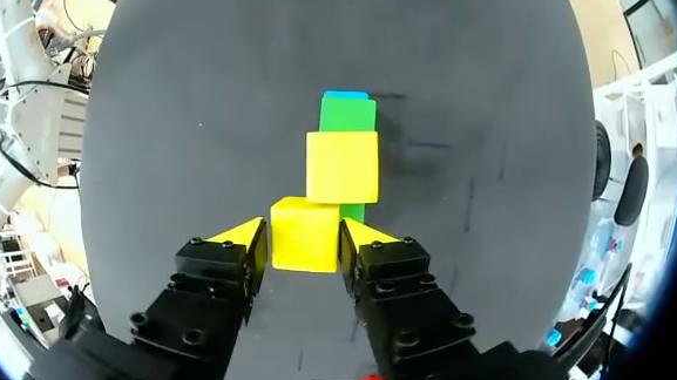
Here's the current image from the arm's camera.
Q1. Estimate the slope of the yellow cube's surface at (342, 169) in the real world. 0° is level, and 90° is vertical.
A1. 1 degree

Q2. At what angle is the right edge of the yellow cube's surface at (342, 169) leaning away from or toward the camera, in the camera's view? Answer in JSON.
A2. {"direction": "toward", "degrees": 1}

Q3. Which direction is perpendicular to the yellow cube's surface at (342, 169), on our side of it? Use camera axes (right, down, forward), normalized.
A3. [-0.03, 0.12, -0.99]

